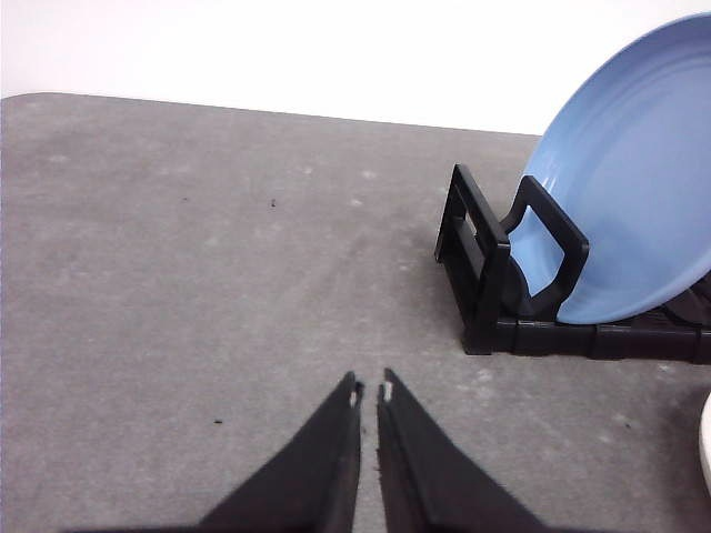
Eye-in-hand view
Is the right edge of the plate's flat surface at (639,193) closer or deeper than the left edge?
Closer
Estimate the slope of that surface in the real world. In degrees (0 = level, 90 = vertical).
71 degrees
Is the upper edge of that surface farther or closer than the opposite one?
Farther
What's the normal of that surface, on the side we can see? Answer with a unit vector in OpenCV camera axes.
(-0.91, -0.34, -0.24)
